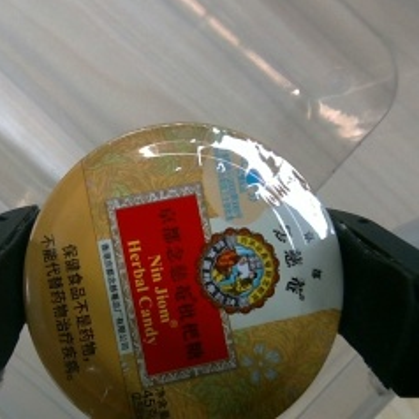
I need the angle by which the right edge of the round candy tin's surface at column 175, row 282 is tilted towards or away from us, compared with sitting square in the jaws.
2 degrees away from us
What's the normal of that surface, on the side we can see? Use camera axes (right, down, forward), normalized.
(0.21, -0.06, -0.98)
